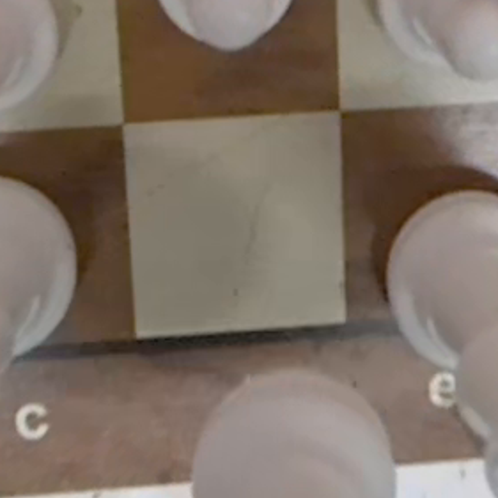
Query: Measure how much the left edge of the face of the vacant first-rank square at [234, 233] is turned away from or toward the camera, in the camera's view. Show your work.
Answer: Normal (right, down, forward): x=0.04, y=0.37, z=-0.93
Result: 2 degrees toward.
